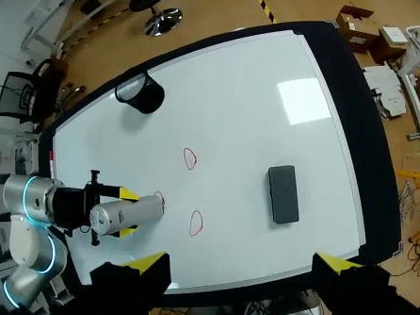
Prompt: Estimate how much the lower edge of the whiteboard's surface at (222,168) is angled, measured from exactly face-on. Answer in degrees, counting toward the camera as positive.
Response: 4

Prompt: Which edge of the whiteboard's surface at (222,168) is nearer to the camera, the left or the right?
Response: the right edge

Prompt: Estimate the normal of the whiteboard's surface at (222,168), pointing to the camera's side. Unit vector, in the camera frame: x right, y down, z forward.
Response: [-0.24, -0.12, -0.96]

